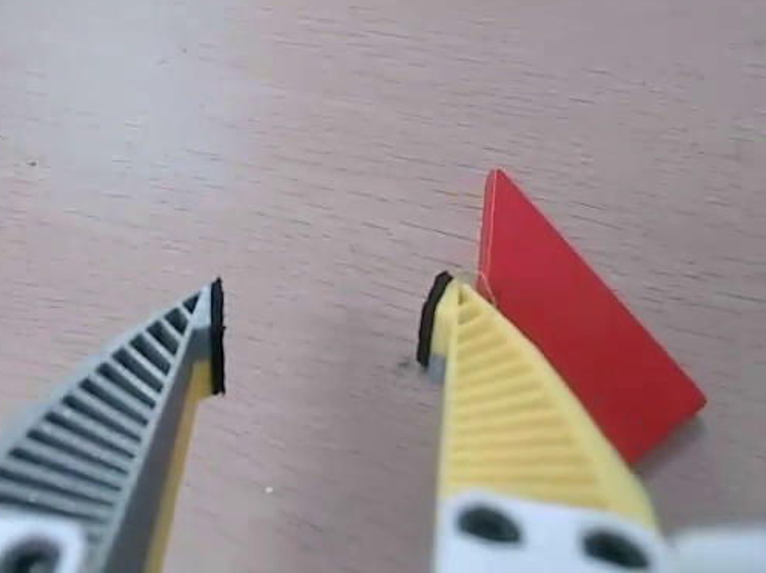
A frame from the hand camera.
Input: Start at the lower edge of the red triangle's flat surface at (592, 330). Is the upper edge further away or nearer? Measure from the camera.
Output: further away
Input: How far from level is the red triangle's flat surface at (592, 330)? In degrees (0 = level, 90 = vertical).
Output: 0 deg
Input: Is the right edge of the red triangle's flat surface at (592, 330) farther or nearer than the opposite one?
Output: farther
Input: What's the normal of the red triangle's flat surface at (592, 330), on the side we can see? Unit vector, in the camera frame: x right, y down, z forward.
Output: [0.11, -0.22, -0.97]
